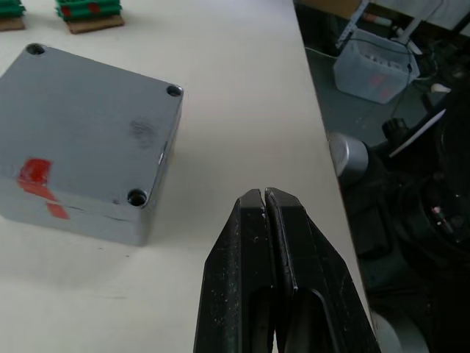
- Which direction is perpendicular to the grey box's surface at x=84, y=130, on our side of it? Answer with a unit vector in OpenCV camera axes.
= x=0.29, y=-0.47, z=-0.83
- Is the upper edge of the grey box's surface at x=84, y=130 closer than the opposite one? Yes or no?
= No.
